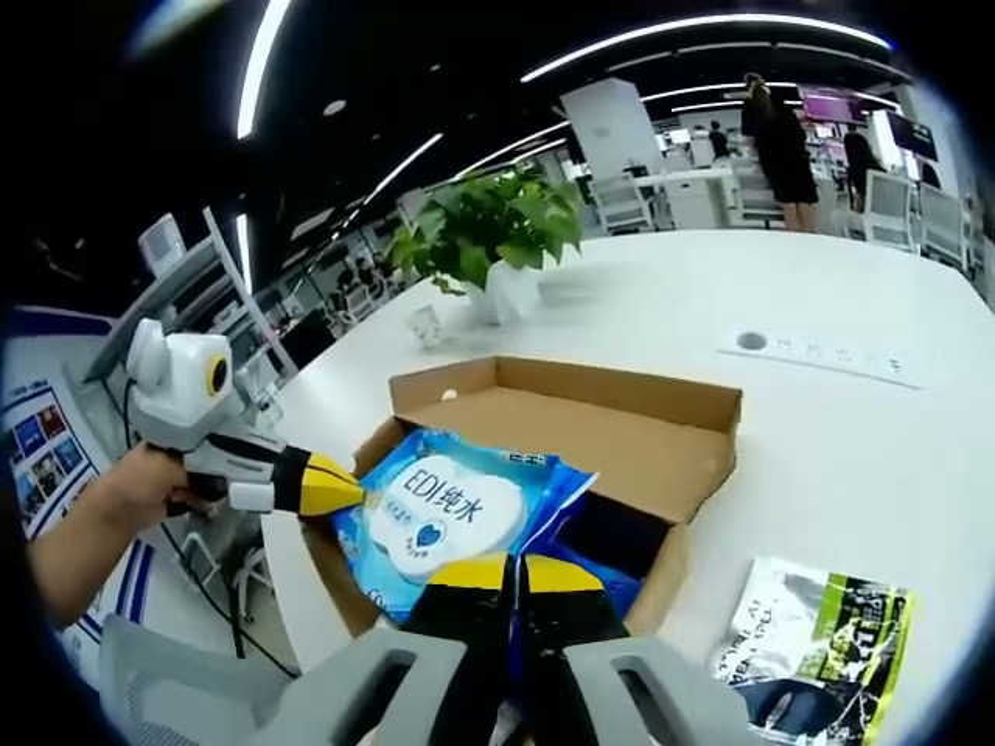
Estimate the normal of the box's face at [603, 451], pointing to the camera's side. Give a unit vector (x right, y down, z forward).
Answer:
(-0.03, -0.98, -0.17)
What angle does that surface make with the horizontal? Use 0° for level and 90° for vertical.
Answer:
29°
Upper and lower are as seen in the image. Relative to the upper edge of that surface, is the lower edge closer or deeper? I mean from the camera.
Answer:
closer
